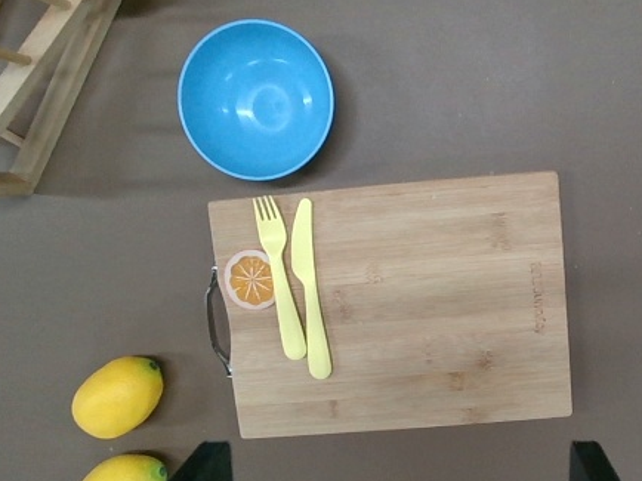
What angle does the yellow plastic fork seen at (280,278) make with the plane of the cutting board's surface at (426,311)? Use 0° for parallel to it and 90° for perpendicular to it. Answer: 1 degree
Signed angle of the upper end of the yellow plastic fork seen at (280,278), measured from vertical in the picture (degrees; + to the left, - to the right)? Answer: 11
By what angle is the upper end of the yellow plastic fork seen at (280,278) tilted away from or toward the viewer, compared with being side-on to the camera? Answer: toward by 7 degrees
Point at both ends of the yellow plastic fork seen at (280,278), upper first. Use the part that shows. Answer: (265,196) and (296,360)
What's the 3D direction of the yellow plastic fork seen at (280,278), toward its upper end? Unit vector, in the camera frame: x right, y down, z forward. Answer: (-0.17, -0.98, -0.08)
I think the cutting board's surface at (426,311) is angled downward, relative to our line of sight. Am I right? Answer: yes
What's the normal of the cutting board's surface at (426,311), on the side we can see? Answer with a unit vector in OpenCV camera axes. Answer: (-0.23, 0.13, -0.97)
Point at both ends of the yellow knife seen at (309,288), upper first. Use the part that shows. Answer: (296,199) and (323,378)
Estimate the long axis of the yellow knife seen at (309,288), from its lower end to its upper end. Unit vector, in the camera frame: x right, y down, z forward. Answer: (-0.14, -0.99, -0.08)
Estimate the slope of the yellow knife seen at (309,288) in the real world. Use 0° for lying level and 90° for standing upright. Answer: 1 degree
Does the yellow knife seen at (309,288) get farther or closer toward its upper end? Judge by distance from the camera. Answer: closer
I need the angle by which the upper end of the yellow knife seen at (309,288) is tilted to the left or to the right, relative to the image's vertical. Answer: left by 9 degrees
